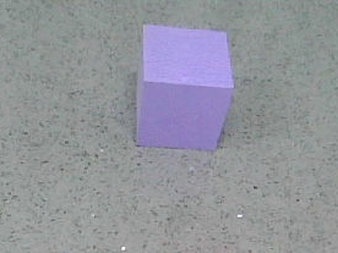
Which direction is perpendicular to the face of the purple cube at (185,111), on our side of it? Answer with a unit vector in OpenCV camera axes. x=0.03, y=0.70, z=-0.72
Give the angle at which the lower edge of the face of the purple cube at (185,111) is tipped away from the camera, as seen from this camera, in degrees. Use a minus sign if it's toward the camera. 43
